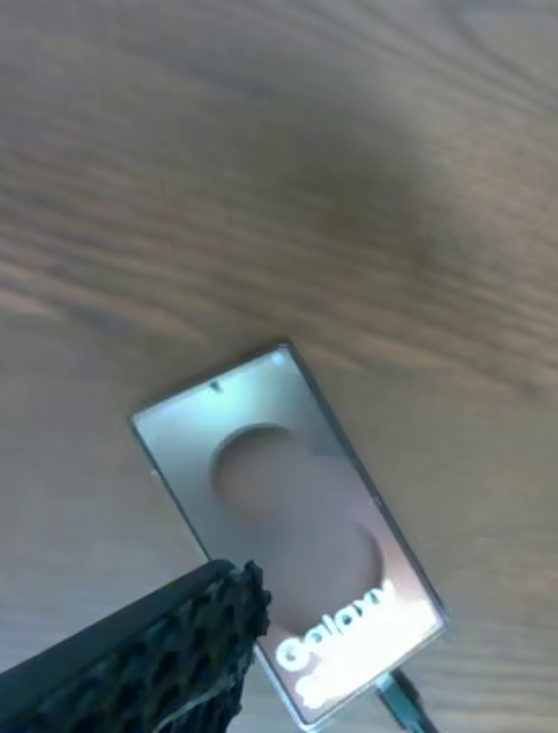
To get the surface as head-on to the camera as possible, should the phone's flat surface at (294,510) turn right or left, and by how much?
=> Turn it left by 3°.
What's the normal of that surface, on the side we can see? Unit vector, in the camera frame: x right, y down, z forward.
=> (0.03, -0.20, -0.98)
